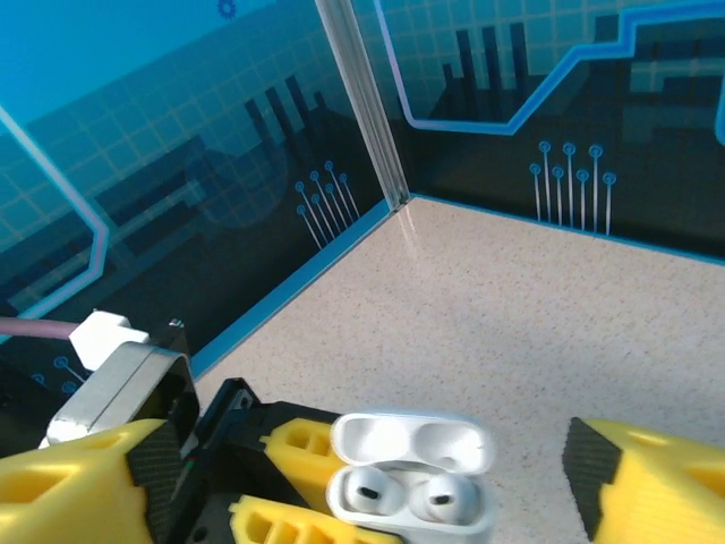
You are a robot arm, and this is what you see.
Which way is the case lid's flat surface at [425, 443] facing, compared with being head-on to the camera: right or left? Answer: left
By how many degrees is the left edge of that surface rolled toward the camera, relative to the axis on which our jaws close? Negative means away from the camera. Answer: -15
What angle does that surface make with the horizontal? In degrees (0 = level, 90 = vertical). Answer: 48°
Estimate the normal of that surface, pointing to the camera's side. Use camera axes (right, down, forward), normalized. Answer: x=-0.28, y=-0.03, z=-0.96
